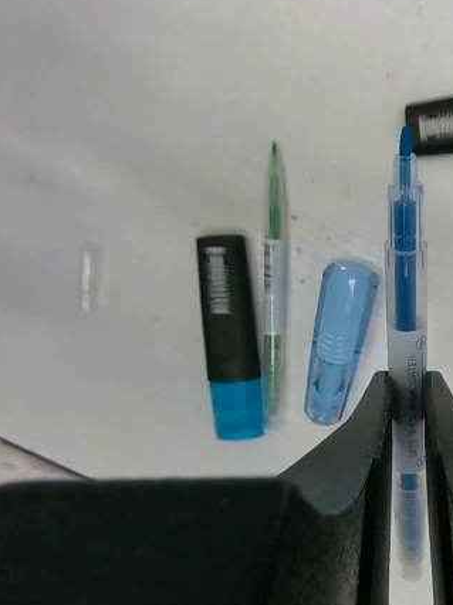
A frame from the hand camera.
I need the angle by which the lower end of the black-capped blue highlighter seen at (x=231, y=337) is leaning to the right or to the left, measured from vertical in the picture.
6 deg to the right
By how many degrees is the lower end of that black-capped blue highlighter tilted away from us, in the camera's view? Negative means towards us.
12
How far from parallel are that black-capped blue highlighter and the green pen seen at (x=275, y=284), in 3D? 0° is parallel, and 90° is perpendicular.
6 deg
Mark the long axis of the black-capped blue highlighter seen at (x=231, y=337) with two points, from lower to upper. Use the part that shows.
(x=241, y=440) and (x=221, y=235)
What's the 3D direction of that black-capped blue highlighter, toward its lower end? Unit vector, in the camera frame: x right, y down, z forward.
x=0.09, y=0.98, z=0.15
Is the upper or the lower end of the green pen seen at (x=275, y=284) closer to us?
the upper end
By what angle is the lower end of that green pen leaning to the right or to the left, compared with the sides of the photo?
0 deg
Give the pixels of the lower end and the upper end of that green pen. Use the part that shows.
(x=274, y=423) and (x=276, y=142)
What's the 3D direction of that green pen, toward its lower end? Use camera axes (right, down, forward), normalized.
x=0.01, y=0.97, z=0.23
